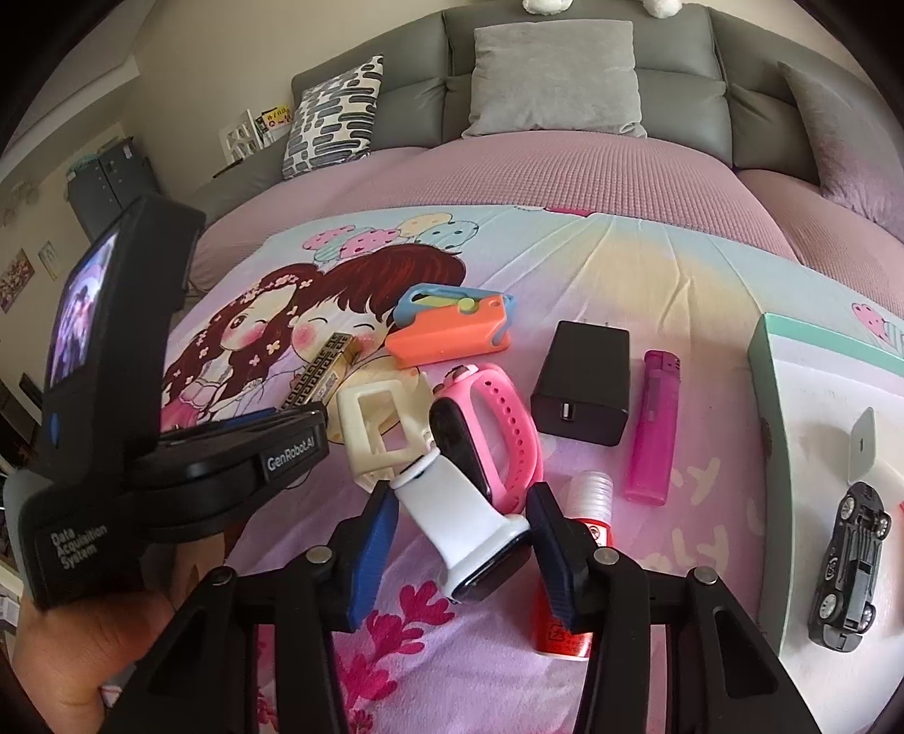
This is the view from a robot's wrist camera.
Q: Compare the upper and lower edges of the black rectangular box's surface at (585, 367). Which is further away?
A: Upper.
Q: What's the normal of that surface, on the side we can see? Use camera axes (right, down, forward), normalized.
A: [-0.21, -0.67, -0.71]
